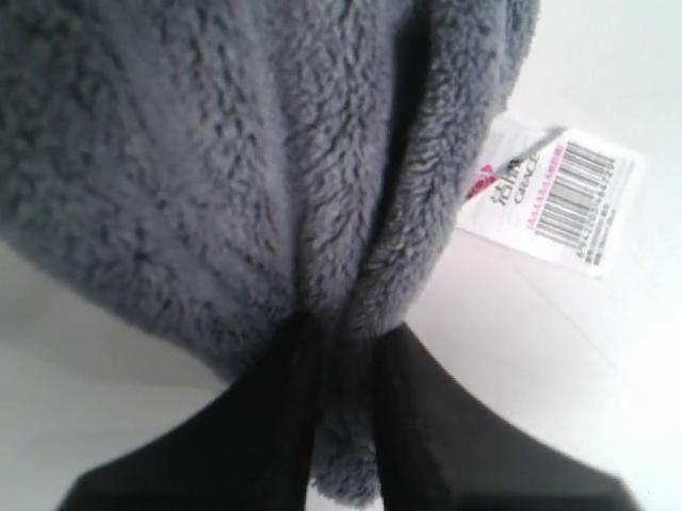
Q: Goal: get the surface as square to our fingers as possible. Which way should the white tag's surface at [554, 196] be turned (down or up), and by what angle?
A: turn it 14 degrees down
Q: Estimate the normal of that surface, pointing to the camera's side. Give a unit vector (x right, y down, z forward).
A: x=-0.06, y=0.15, z=-0.99
